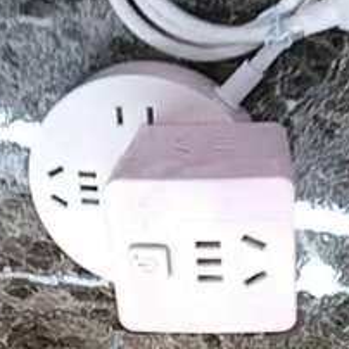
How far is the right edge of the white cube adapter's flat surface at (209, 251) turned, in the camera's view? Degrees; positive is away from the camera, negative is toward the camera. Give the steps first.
Normal (right, down, forward): (-0.13, 0.35, -0.93)
Result: -4
